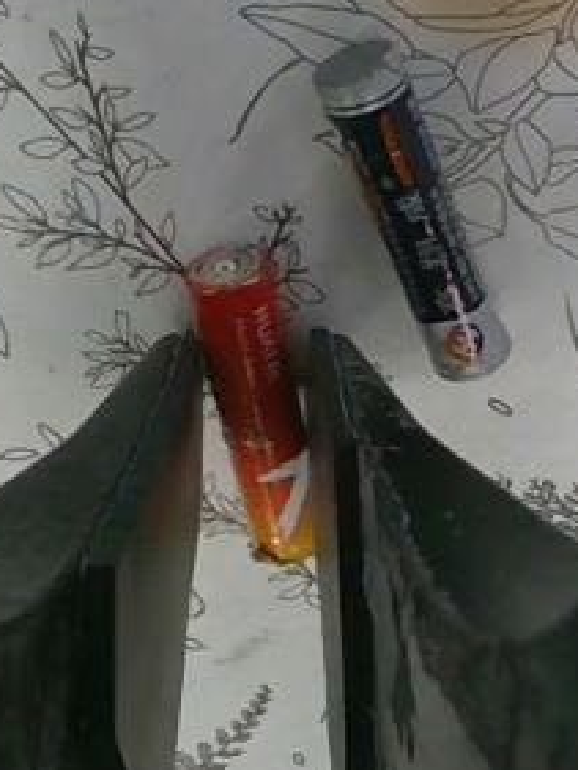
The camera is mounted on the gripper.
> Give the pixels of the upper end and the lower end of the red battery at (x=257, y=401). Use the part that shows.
(x=225, y=245) and (x=289, y=562)
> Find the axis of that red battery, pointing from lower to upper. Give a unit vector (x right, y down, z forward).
[-0.16, -0.84, -0.51]
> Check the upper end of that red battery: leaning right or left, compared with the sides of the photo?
Left
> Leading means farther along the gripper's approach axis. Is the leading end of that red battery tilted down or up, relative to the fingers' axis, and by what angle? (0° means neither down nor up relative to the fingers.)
63° up
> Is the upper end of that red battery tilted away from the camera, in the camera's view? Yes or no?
No
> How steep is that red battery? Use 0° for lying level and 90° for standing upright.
5°
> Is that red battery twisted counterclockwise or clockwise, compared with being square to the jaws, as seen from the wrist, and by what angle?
10° counterclockwise
